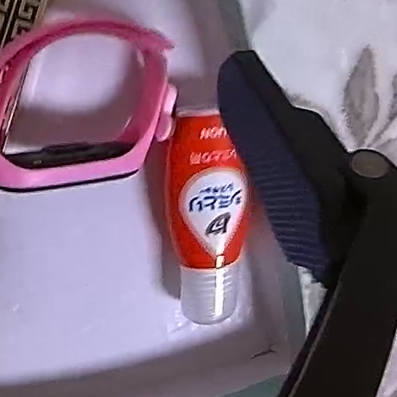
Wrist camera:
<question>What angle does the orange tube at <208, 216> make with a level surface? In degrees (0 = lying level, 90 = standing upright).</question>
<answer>3 degrees</answer>
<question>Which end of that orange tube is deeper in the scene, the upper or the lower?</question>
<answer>Lower</answer>
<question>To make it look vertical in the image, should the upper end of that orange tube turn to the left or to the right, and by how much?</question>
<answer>Turn it right by 3 degrees</answer>
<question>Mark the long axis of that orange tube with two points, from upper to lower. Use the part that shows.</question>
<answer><199, 109> and <212, 323></answer>
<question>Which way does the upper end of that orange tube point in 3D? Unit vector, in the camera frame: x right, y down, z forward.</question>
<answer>(-0.09, -0.95, -0.31)</answer>
